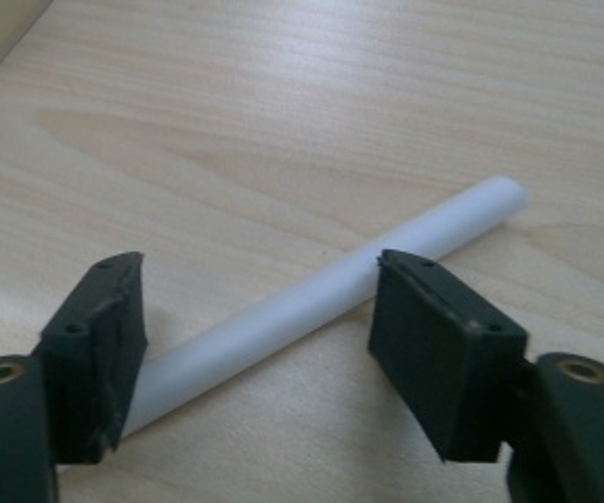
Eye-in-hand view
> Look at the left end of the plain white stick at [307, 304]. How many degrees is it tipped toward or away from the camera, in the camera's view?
toward by 24 deg
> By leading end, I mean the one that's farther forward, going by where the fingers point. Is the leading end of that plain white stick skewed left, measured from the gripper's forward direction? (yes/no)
no
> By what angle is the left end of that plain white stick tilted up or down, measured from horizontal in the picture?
down by 30 deg
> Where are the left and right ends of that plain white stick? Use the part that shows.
[115, 414] and [518, 182]
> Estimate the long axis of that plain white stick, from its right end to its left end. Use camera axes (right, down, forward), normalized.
[-0.81, 0.45, -0.37]
